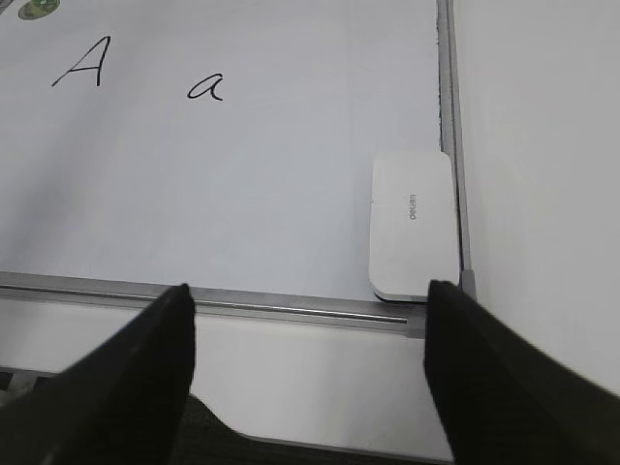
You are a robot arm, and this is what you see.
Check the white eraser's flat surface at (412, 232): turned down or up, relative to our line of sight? up
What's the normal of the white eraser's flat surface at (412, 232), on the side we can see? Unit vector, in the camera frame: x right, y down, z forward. x=-0.11, y=-0.54, z=-0.83
